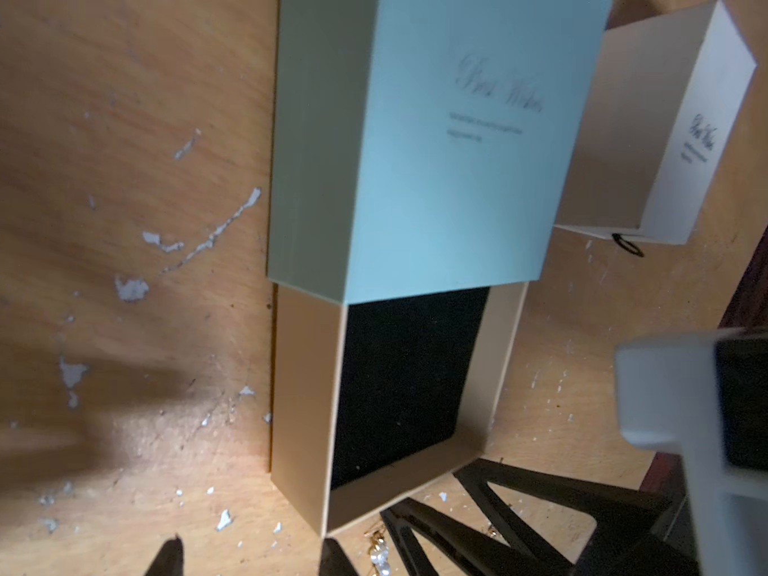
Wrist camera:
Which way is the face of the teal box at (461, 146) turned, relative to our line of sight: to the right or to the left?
Right
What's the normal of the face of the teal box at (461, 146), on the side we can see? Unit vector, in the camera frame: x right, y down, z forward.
(0.74, 0.21, -0.63)
